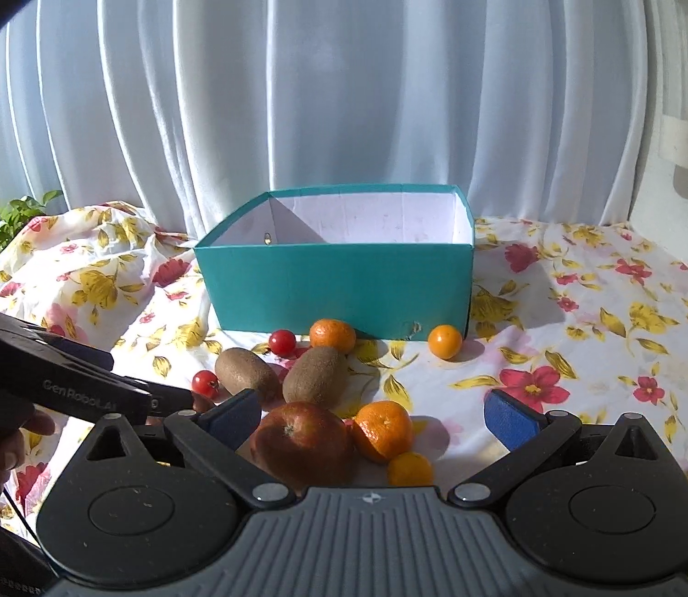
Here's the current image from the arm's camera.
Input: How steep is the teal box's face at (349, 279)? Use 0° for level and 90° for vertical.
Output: 89°.
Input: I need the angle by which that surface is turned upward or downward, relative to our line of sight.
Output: Down by 31°.
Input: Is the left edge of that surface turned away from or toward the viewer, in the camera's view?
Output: Away.
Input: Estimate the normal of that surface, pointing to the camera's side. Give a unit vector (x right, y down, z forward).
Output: [-0.21, 0.56, -0.80]
